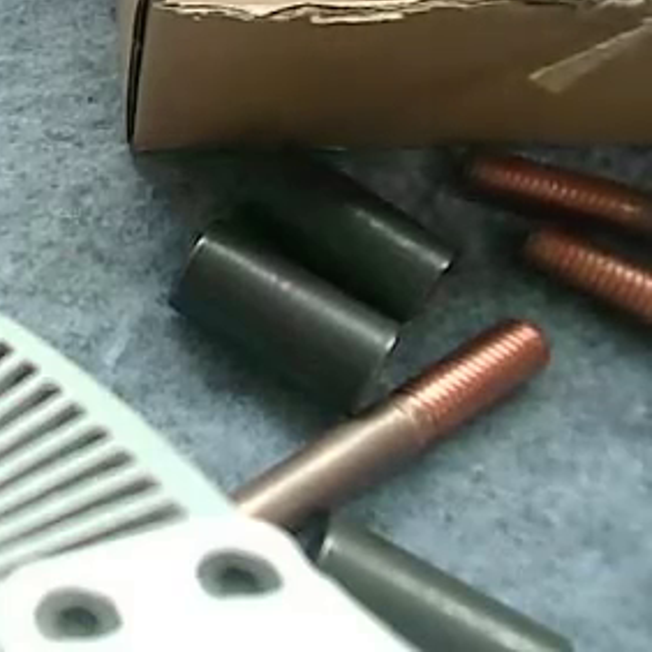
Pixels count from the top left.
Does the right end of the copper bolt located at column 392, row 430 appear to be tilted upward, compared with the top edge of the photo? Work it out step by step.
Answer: Ends: right column 541, row 332; left column 249, row 522
Result: Yes
